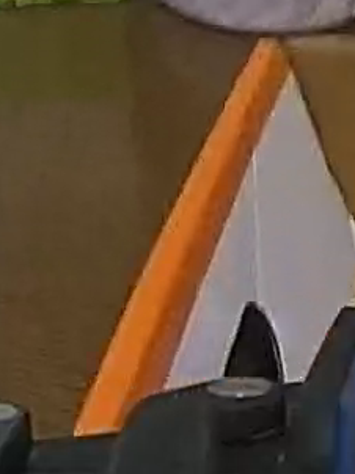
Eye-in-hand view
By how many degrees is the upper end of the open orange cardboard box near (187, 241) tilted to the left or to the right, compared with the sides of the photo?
24° to the right
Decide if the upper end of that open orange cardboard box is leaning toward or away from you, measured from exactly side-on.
away from me
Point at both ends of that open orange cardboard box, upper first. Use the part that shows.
(279, 42) and (100, 441)
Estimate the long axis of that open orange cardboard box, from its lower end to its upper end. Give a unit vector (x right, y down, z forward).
x=0.25, y=-0.52, z=0.82
